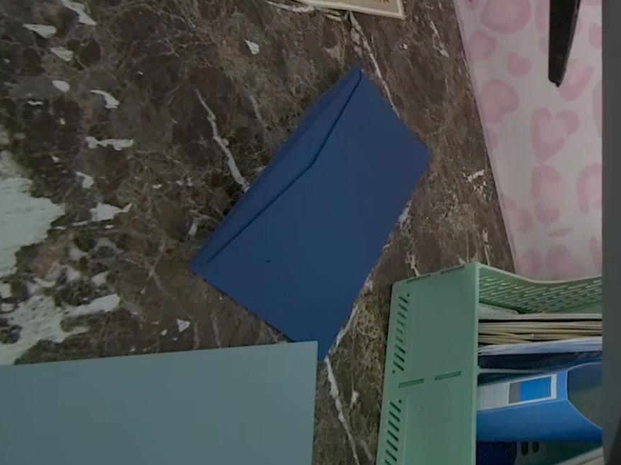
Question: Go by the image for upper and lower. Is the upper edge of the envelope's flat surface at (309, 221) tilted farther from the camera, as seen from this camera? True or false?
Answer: true

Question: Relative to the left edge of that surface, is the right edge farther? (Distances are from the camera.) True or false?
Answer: true

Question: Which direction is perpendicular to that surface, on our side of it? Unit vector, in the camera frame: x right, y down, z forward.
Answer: x=0.64, y=-0.18, z=-0.75

